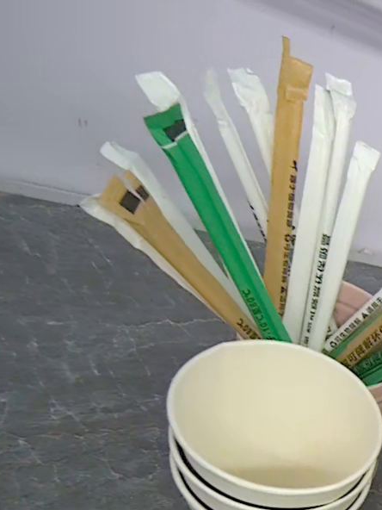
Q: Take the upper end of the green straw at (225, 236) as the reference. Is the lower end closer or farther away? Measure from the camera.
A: Farther away.
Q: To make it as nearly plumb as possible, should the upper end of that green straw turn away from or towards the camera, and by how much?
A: Turn it 4 deg towards the camera.
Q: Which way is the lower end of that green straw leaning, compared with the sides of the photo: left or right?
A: Right.
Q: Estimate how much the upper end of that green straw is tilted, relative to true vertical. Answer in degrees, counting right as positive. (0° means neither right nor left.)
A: -24
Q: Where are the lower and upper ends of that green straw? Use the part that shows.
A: (280, 343) and (159, 107)
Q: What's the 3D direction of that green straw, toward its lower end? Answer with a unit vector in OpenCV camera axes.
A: [0.36, 0.79, 0.50]
